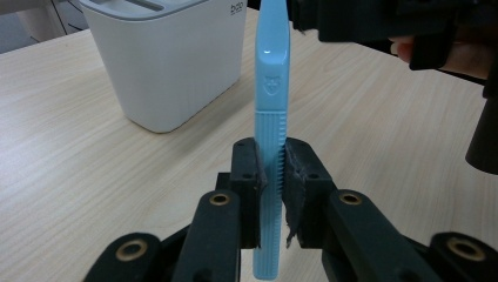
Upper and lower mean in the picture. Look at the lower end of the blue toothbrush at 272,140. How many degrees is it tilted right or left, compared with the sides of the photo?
0°
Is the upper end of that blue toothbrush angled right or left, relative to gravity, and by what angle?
12° left
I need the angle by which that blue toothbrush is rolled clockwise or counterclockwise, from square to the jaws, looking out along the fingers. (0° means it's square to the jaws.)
2° counterclockwise
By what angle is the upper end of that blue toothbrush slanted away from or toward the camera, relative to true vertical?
22° away from the camera
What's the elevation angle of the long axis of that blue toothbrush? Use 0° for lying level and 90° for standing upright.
65°
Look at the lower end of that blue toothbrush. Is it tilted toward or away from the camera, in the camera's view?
away from the camera
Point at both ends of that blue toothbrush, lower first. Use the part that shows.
271,279 and 273,0
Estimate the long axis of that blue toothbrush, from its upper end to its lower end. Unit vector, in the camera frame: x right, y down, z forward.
[0.03, 0.93, 0.37]
